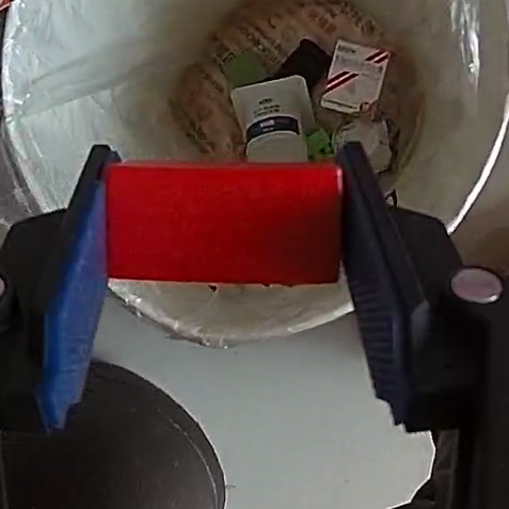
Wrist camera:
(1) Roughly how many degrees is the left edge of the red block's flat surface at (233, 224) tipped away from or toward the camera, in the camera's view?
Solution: away by 2 degrees
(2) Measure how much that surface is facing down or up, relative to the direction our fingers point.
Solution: up by 16 degrees
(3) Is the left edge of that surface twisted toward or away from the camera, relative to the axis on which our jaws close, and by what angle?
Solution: away by 3 degrees
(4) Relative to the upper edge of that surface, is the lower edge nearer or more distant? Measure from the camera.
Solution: more distant
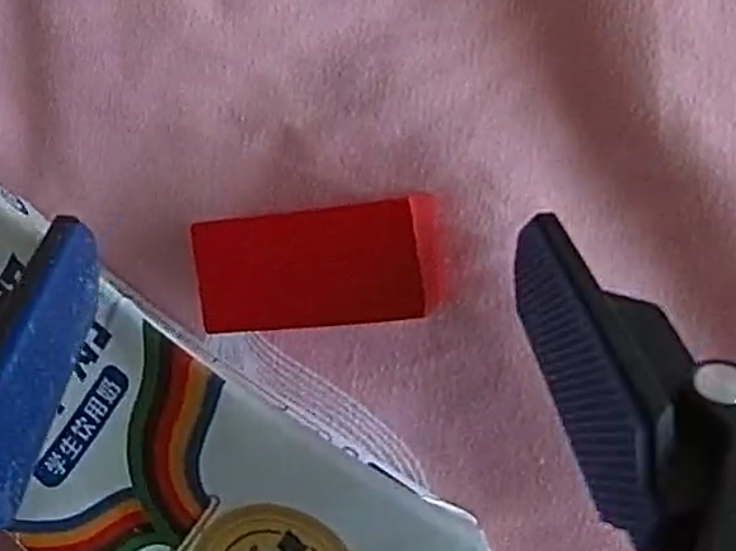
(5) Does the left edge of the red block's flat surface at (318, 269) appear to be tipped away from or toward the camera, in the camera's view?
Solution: away
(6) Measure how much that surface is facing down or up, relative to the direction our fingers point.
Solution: up by 25 degrees
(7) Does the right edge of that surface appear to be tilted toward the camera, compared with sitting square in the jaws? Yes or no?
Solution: yes
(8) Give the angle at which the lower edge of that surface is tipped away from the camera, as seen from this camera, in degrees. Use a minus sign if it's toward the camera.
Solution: 6
